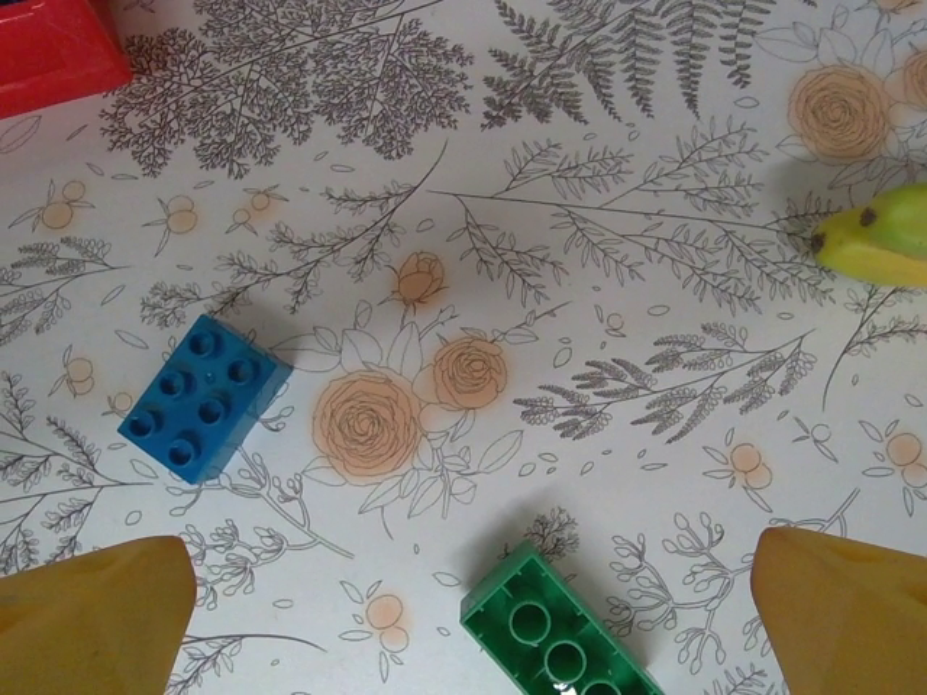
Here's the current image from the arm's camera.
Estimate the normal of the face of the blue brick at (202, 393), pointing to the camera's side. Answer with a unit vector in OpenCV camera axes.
(0.05, -0.11, -0.99)
